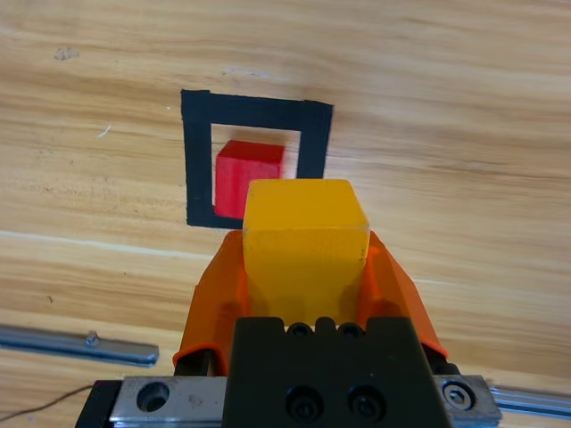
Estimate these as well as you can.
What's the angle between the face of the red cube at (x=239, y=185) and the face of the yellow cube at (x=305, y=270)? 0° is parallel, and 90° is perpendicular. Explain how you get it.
Normal (right, down, forward): [-0.11, 0.47, -0.88]
Other normal: [0.01, 0.43, -0.90]
Result: 8 degrees
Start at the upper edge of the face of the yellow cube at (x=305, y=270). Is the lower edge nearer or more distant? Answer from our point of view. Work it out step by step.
Normal (right, down, forward): [0.01, 0.43, -0.90]
Result: more distant
